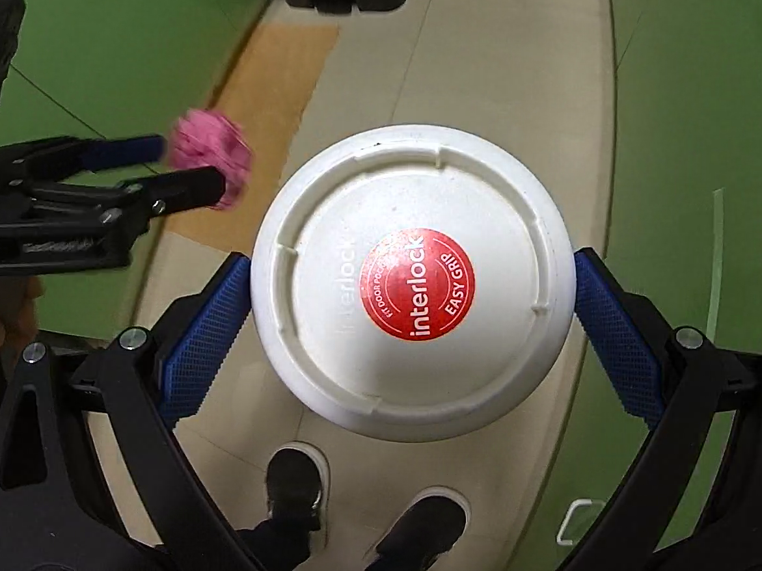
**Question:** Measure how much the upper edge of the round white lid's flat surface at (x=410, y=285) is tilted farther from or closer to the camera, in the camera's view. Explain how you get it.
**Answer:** Normal (right, down, forward): (-0.16, -0.04, -0.99)
Result: 2° farther from the camera.

